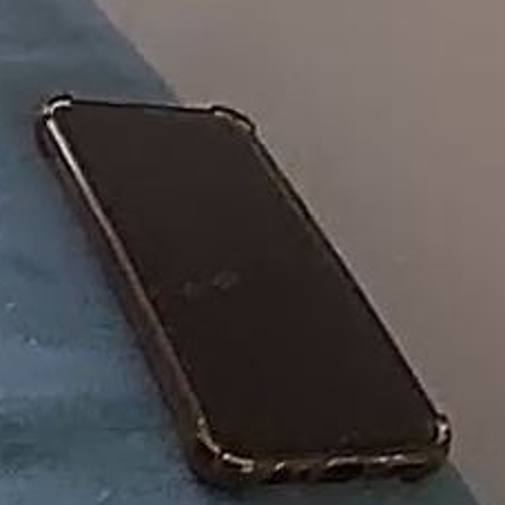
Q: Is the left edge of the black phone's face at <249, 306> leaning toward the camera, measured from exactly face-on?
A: yes
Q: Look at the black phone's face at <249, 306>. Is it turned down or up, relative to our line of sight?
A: up
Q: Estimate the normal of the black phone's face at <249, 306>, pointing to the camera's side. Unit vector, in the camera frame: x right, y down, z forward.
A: (0.33, -0.79, -0.52)
